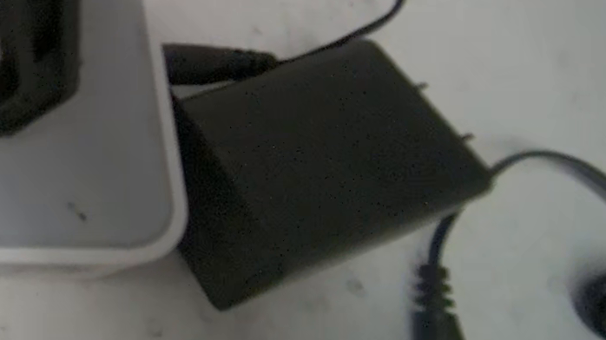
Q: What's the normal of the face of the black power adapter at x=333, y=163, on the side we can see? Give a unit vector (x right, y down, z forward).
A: (0.54, -0.40, -0.74)
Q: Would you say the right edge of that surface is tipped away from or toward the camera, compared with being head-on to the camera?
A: away
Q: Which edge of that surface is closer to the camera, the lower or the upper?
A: lower
